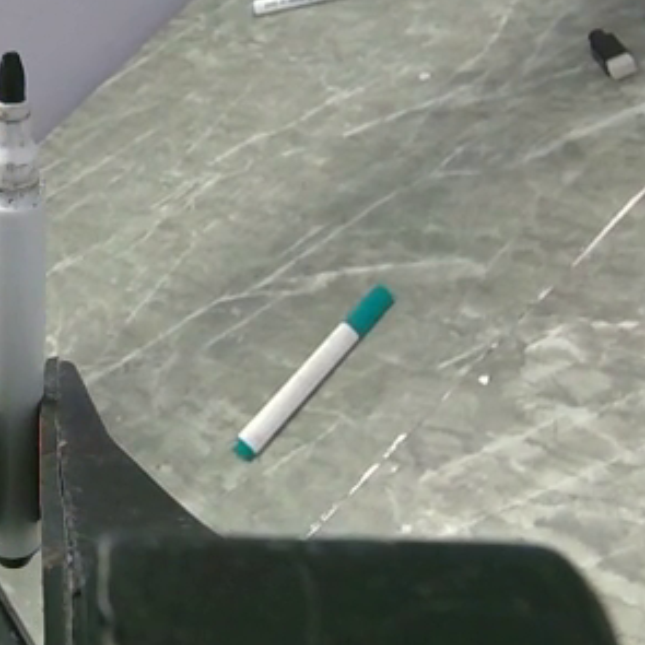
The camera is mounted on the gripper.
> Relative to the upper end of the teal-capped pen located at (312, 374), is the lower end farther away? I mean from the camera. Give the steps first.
Ends: lower (239, 456); upper (387, 290)
Axis, upper to lower (right, down, forward): x=-0.62, y=0.72, z=-0.31
Result: No.
